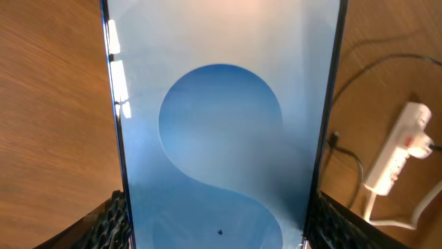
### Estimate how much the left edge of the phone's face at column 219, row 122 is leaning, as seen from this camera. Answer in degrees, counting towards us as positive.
4

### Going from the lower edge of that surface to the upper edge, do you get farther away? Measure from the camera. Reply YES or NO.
NO

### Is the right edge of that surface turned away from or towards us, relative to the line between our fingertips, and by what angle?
Away by 5°

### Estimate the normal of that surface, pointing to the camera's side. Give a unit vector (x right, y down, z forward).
[0.08, 0.26, -0.96]

